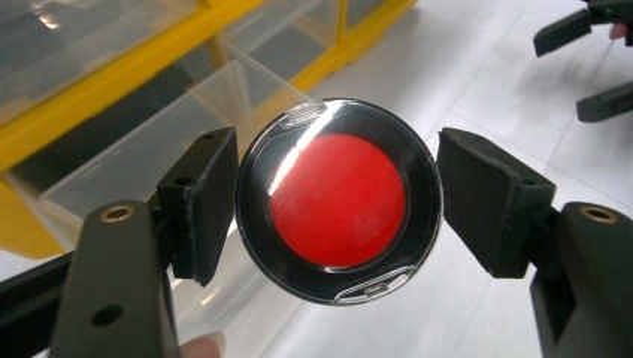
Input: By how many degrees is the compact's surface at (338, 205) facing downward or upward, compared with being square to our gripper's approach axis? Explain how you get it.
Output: Normal (right, down, forward): [0.02, -0.20, -0.98]
Fingers: [0.00, -0.30, 0.95]
Result: 29° upward.
